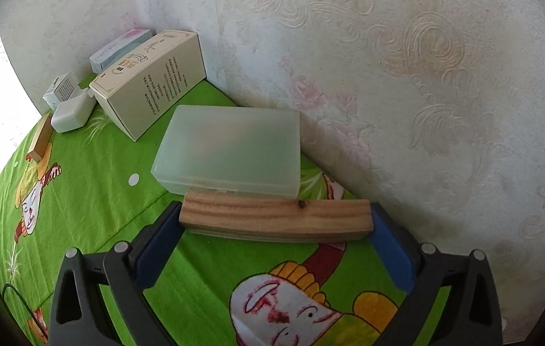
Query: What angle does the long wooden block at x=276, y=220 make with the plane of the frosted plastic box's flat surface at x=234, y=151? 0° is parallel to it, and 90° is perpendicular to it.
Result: 0 degrees
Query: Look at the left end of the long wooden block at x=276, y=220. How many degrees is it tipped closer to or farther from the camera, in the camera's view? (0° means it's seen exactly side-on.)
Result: closer to the camera by 2 degrees
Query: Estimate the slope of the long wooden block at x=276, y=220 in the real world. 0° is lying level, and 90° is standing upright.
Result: 1 degree
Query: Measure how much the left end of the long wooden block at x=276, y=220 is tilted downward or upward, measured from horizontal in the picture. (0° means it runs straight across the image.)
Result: upward by 3 degrees
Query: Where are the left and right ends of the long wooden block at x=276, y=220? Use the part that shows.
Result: x=180, y=209 and x=373, y=220
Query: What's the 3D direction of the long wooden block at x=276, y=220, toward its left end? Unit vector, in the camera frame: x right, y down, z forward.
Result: x=-1.00, y=-0.07, z=0.01
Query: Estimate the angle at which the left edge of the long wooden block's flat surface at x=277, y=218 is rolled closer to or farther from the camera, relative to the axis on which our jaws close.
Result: closer to the camera by 2 degrees
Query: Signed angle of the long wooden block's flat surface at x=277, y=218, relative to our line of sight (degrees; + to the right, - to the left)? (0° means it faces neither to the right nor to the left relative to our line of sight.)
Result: 3
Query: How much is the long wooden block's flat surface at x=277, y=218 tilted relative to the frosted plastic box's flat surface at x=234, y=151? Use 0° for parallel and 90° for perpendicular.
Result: 1 degree
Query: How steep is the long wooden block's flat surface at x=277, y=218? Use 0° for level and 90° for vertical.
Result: 1 degree
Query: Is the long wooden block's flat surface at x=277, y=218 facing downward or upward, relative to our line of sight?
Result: upward
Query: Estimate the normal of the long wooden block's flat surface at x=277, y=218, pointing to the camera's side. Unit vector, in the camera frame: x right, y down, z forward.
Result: x=0.02, y=-0.47, z=-0.88
